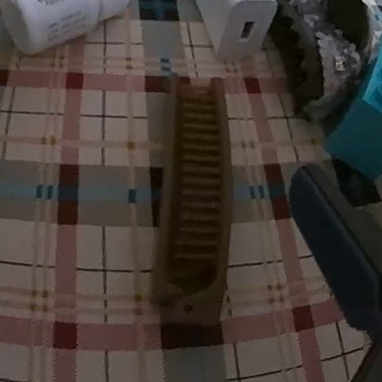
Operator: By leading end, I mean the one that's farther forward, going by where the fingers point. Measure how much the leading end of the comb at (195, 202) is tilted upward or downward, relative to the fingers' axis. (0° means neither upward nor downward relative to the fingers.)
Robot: 33° up
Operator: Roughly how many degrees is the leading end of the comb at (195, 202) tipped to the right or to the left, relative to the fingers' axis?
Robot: 7° right
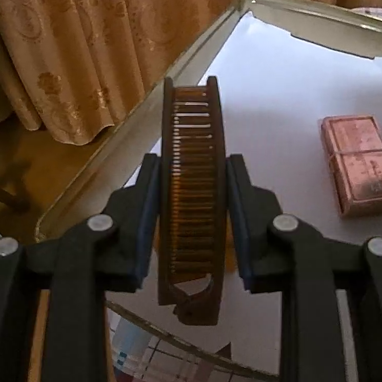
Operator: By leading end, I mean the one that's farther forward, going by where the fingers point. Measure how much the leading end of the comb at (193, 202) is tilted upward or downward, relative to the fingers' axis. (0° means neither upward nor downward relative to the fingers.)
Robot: 40° up
